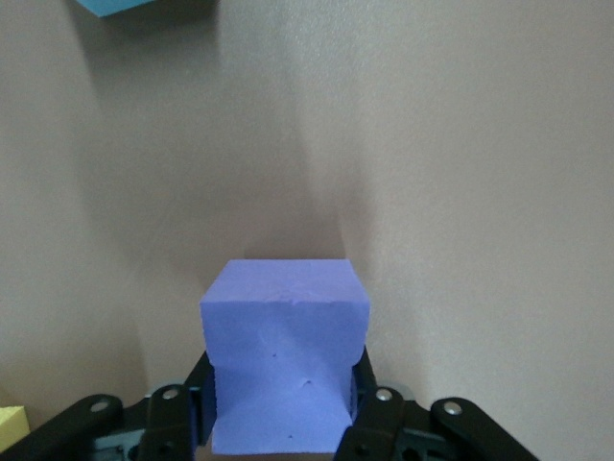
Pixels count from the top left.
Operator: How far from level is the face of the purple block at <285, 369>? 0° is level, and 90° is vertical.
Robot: 2 degrees
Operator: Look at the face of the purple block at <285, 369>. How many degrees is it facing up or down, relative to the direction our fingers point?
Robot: down by 6 degrees
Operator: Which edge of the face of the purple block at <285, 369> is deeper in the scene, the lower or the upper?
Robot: lower
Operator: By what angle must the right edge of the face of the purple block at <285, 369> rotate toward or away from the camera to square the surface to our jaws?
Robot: turn it toward the camera by 2 degrees
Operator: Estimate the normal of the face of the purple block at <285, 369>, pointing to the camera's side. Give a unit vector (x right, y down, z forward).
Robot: [0.03, 0.18, -0.98]
